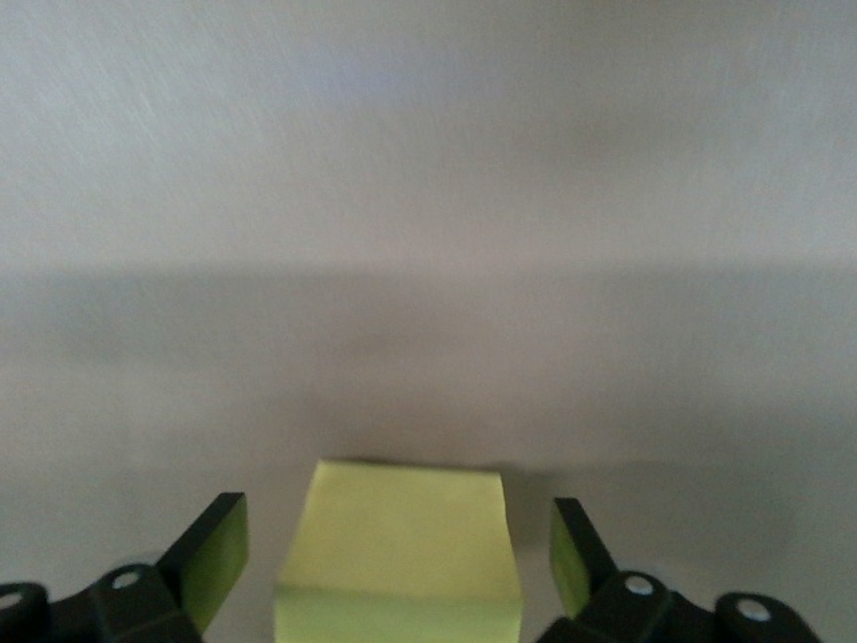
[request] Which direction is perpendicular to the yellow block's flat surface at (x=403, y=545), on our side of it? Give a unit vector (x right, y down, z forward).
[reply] (0.08, -0.94, -0.34)
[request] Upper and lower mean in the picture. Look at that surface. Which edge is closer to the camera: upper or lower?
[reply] the lower edge
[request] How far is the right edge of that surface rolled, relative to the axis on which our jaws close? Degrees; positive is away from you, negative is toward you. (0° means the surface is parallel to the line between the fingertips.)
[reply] 6
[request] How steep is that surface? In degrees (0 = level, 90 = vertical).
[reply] 83 degrees
